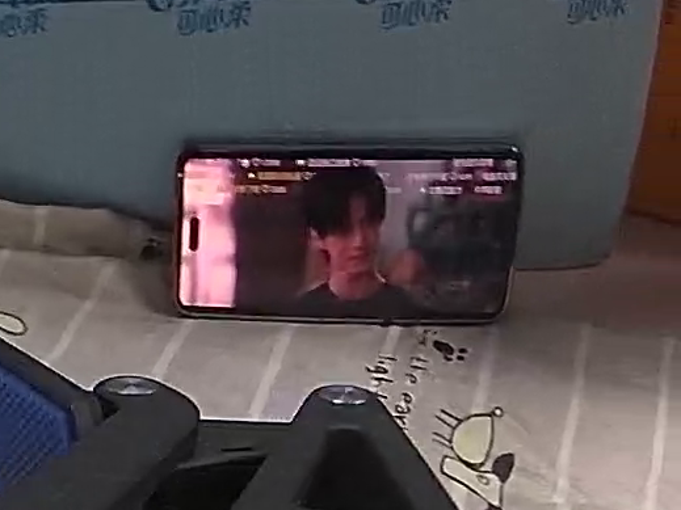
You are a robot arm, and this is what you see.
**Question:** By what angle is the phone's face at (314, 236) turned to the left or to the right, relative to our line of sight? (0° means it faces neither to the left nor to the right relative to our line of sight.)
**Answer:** 3° to the right

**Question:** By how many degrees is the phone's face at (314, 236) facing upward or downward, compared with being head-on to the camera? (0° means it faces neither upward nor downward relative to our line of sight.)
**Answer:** 15° downward

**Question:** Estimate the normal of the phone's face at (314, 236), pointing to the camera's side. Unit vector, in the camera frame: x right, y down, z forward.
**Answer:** (0.08, 0.28, -0.96)

